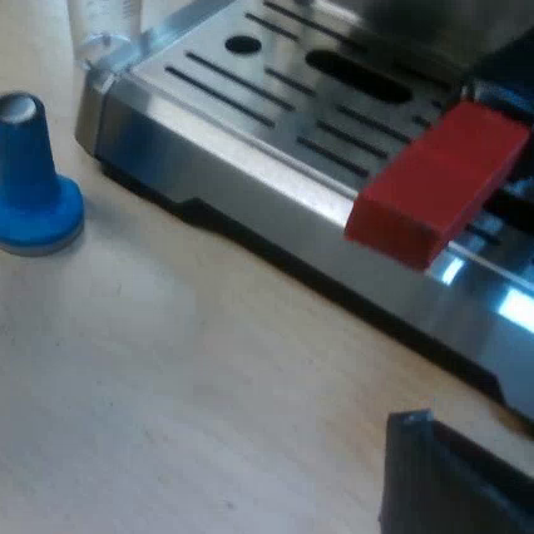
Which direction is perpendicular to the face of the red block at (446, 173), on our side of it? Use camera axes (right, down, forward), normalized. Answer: [0.12, -0.64, -0.76]
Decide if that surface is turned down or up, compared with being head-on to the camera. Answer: Up.
